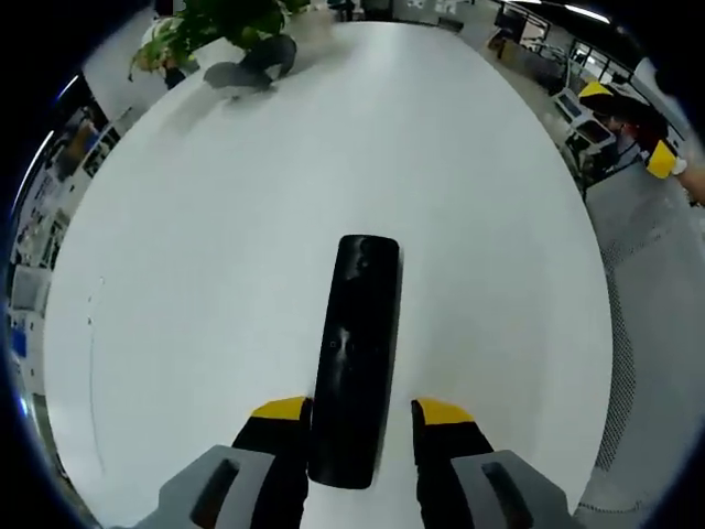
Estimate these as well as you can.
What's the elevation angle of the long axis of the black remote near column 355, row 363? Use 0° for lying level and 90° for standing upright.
7°.
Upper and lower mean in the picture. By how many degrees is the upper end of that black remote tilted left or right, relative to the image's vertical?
Right by 6°.
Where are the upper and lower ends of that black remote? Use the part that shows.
column 369, row 235 and column 341, row 487
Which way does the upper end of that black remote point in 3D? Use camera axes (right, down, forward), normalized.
[0.12, -0.86, 0.49]
